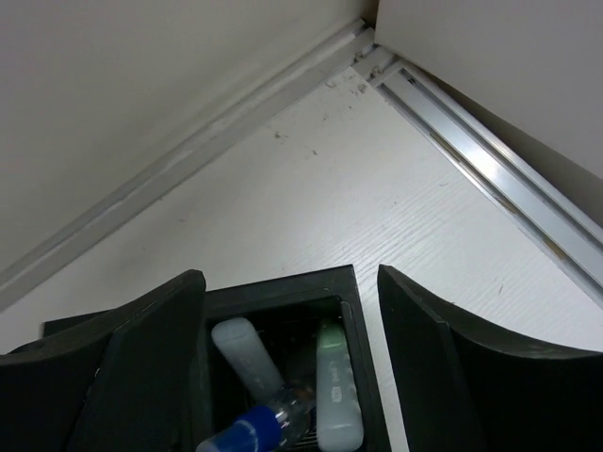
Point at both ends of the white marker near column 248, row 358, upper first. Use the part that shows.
column 224, row 319 and column 275, row 398
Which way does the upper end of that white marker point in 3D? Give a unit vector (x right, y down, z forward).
[-0.36, -0.82, -0.44]
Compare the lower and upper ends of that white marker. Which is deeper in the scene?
Lower.
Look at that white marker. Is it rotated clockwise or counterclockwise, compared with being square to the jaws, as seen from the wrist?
Counterclockwise.
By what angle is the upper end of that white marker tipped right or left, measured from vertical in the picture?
33° left.
